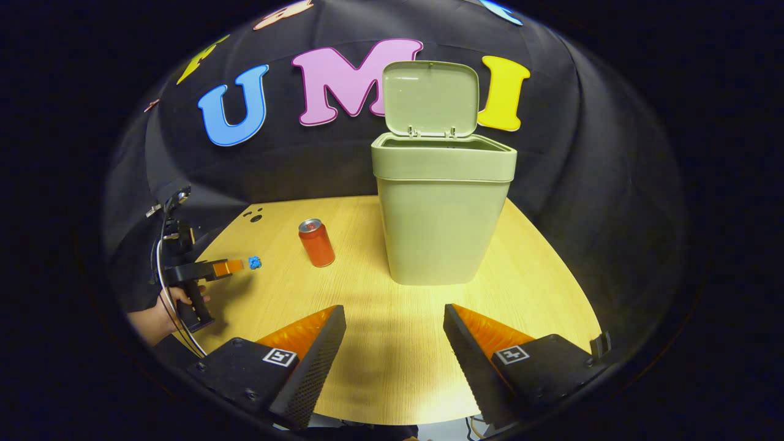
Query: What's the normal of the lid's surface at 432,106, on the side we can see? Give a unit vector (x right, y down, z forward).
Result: x=-0.06, y=0.57, z=-0.82
